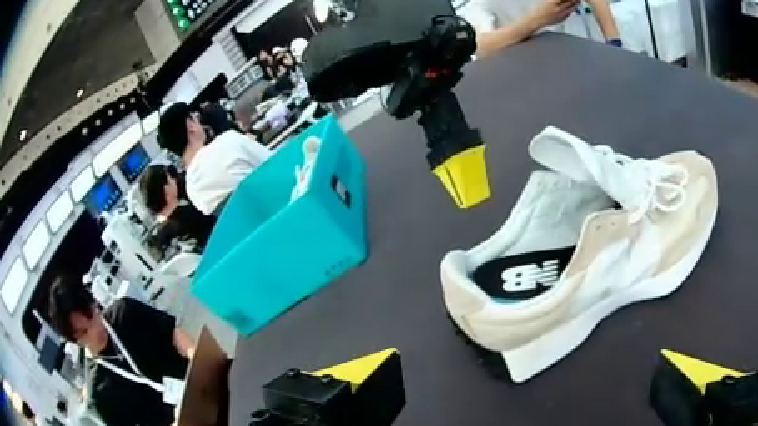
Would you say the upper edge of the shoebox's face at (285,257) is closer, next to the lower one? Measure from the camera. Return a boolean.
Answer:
True
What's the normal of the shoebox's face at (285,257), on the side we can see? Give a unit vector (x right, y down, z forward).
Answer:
x=0.08, y=0.54, z=-0.84
